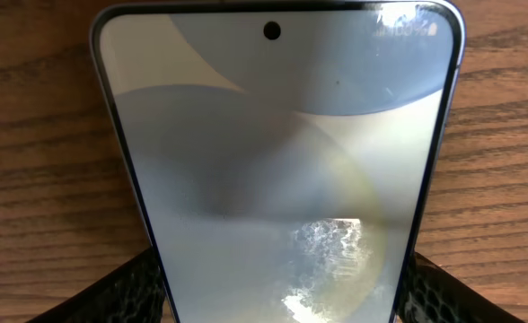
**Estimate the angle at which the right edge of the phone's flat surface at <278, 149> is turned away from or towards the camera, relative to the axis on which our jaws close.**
towards the camera by 1 deg

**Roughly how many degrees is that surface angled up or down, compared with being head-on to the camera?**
down by 23 deg

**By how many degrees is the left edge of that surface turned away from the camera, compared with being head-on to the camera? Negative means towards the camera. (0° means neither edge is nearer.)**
3

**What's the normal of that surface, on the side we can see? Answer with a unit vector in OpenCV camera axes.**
[-0.09, 0.44, -0.90]

